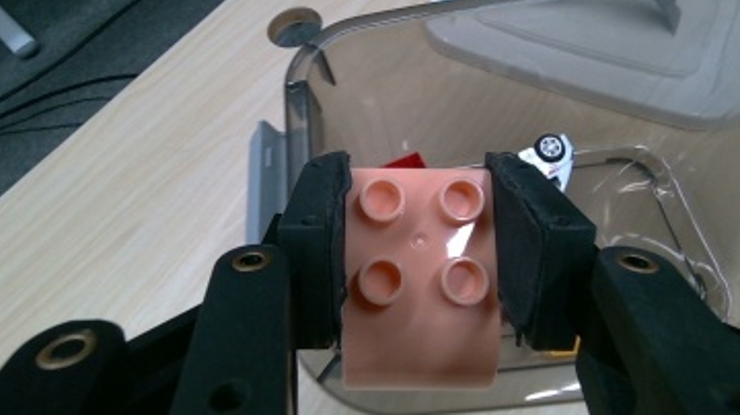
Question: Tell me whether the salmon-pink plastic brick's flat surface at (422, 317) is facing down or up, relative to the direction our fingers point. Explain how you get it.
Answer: Normal (right, down, forward): (-0.01, -0.18, -0.98)
Fingers: (0.02, -0.38, 0.92)
Result: Up.

